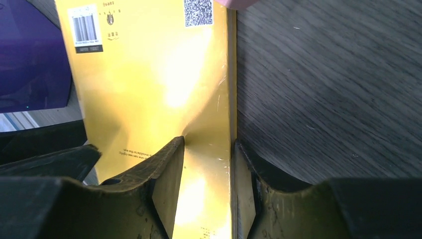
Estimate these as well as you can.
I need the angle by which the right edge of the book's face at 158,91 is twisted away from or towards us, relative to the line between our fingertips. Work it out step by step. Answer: Normal (right, down, forward): x=-0.42, y=0.30, z=-0.86
Line between the fingertips: x=1.00, y=0.01, z=-0.01
Result: towards by 24°
